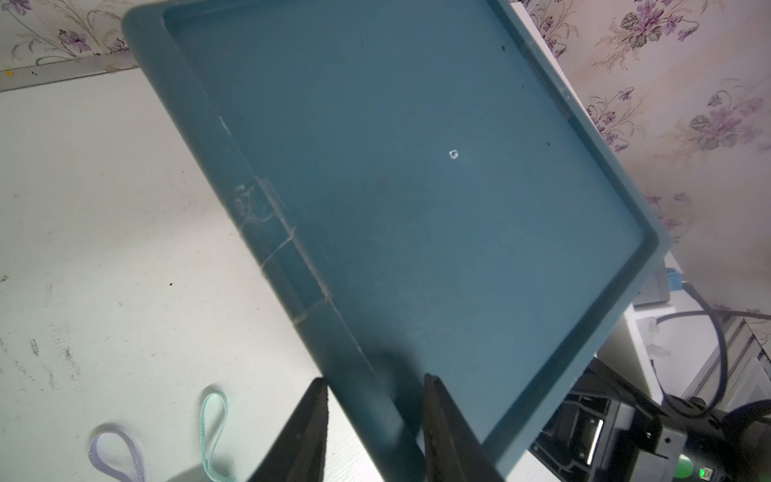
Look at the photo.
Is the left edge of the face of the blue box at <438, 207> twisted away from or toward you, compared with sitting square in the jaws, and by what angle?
Toward me by 18 degrees
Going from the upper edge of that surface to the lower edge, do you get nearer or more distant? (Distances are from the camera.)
Nearer
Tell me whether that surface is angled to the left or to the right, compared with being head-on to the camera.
To the right
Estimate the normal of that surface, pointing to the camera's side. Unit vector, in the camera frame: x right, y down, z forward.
(0.32, -0.24, -0.92)
